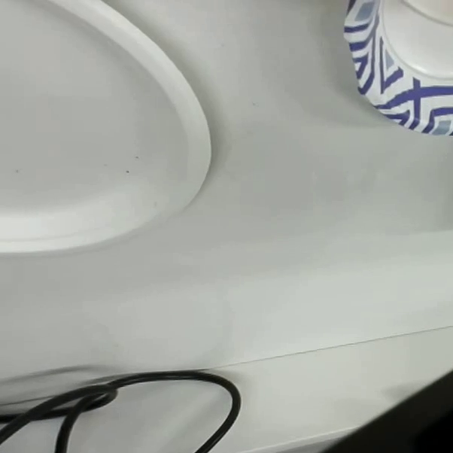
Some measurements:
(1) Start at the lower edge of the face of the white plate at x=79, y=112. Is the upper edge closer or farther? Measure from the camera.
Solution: Closer.
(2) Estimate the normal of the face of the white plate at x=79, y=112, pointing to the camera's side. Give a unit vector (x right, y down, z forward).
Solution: x=0.05, y=0.79, z=-0.61
